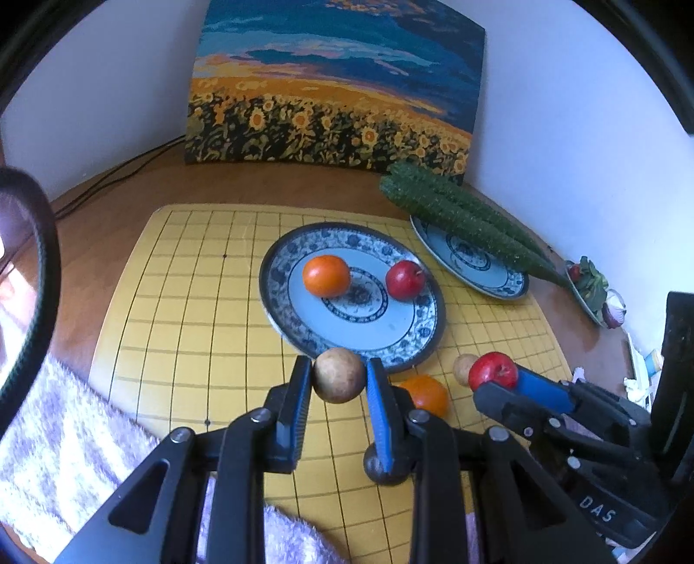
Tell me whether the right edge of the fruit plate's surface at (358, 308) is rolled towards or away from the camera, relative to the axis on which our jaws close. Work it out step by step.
Normal (right, down, forward): [0.26, -0.64, -0.72]
Line between the fingertips: [1.00, 0.01, 0.05]
Result: away from the camera
